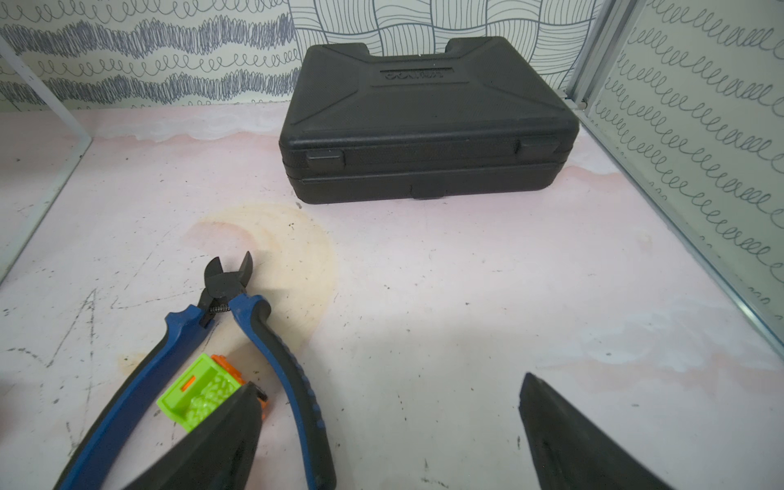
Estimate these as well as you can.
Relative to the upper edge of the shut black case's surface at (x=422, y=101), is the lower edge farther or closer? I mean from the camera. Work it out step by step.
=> Normal (right, down, forward): x=-0.01, y=-0.60, z=-0.80
Result: Closer
